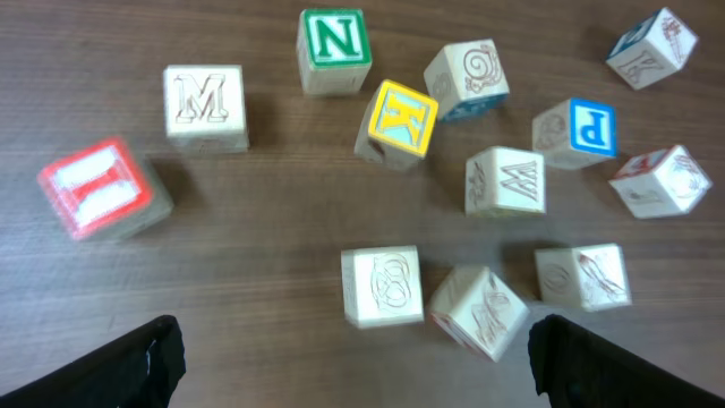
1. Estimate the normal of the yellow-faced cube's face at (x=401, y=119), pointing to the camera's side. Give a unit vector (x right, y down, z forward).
(0.22, -0.13, -0.97)
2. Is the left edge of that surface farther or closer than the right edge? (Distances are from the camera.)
Closer
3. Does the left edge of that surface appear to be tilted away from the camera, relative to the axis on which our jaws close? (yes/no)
No
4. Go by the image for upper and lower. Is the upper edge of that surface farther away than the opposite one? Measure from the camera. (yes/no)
Yes
